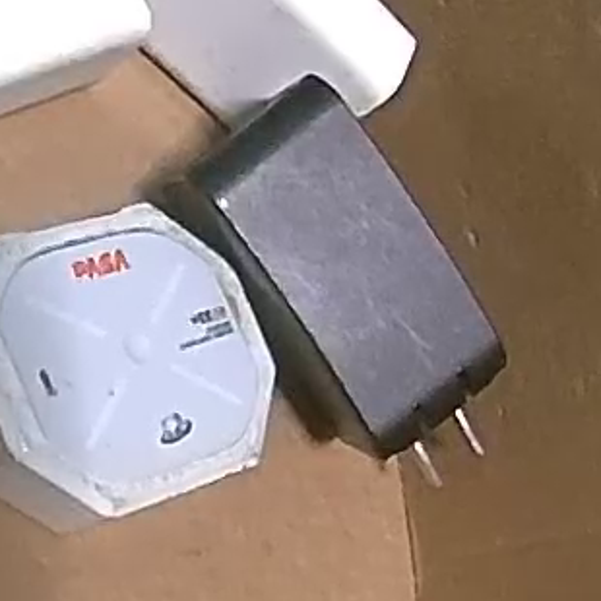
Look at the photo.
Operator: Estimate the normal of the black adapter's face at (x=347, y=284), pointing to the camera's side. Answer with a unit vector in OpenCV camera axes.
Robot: (0.43, -0.15, -0.89)
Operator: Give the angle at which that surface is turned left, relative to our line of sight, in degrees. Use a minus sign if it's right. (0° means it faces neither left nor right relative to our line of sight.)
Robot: -28
